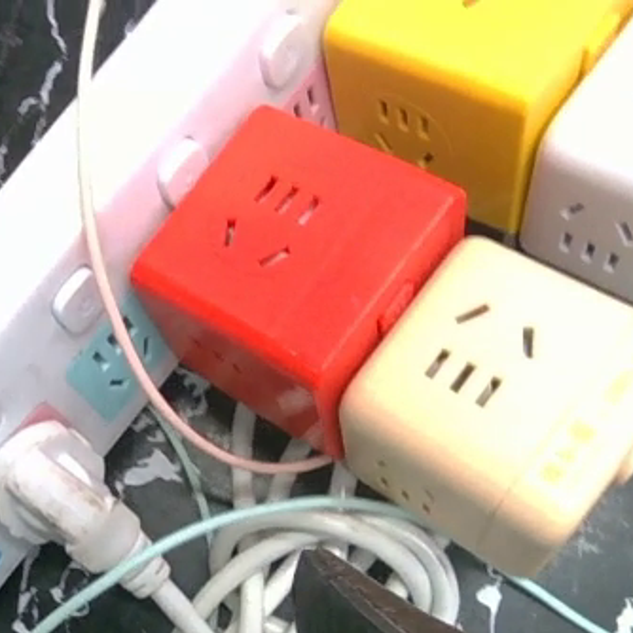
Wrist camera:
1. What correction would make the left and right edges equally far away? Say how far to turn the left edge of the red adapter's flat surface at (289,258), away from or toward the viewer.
turn it toward the viewer by 9°
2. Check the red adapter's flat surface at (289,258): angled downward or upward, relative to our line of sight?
up
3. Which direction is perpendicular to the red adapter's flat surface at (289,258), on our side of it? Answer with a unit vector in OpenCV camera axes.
[-0.10, -0.44, -0.89]
